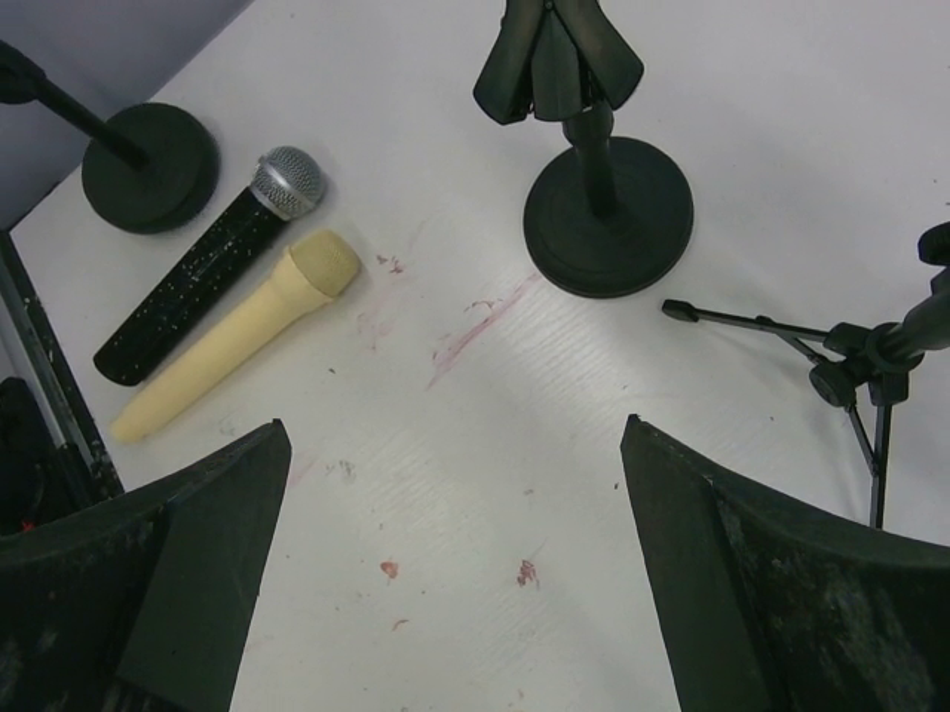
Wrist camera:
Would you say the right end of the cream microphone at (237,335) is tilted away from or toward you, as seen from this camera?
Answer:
Toward me
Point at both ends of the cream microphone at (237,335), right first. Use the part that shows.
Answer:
(345,242) and (117,439)
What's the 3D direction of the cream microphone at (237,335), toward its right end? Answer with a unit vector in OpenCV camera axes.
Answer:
[0.78, -0.58, -0.22]
